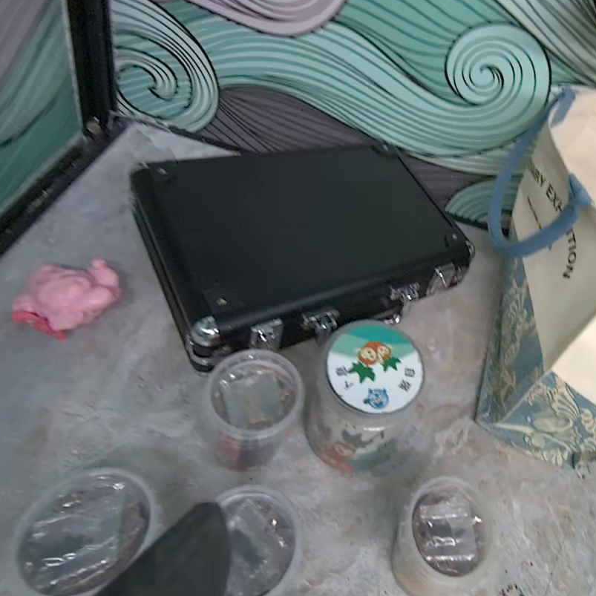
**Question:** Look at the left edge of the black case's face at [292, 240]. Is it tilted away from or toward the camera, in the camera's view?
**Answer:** toward

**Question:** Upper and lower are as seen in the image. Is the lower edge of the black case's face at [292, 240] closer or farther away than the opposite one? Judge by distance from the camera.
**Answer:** closer

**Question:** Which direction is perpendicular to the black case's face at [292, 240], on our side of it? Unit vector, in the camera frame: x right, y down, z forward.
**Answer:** x=0.12, y=-0.61, z=-0.79

